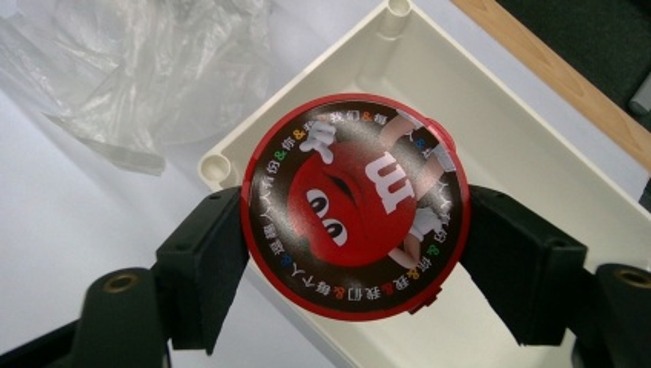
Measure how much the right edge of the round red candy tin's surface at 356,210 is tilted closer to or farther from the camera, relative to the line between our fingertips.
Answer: 3° closer
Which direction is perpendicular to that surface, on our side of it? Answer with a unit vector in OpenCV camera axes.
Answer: (-0.04, 0.00, -1.00)
